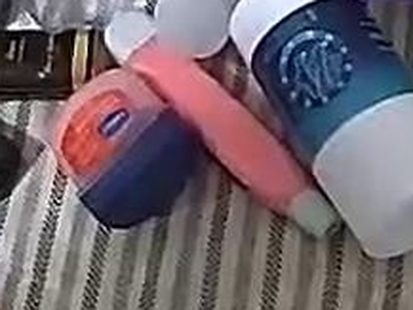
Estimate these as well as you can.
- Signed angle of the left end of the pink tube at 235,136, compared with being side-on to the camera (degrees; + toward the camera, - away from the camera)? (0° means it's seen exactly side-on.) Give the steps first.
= Ends: left 140,40; right 332,230
Axis, right to left (right, down, forward): x=-0.65, y=-0.67, z=0.37
Result: -22
